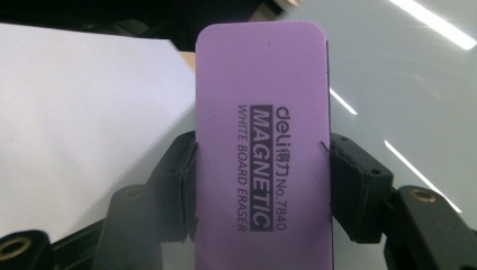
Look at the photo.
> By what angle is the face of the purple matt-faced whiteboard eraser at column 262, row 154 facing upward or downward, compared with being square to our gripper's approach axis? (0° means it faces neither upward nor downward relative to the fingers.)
Up by 17 deg.
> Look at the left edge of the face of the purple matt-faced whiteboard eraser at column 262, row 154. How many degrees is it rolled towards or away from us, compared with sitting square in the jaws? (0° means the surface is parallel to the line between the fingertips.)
Away by 4 deg.
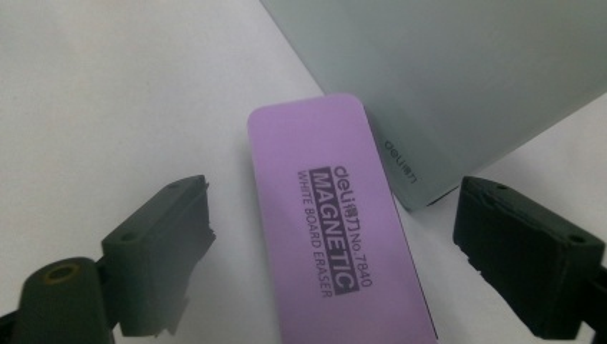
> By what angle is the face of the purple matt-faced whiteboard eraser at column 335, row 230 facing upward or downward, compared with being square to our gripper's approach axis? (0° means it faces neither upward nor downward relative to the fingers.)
Up by 39 deg.
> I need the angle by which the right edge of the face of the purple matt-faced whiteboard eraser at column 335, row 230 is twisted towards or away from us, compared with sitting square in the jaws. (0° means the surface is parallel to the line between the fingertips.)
0 deg.
